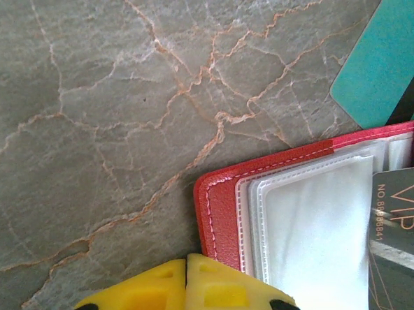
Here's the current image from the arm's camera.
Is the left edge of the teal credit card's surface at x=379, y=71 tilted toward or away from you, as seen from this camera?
toward
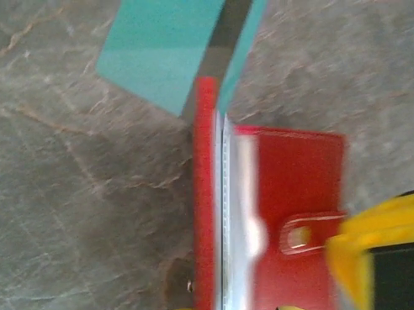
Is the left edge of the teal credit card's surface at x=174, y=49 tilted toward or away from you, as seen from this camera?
toward
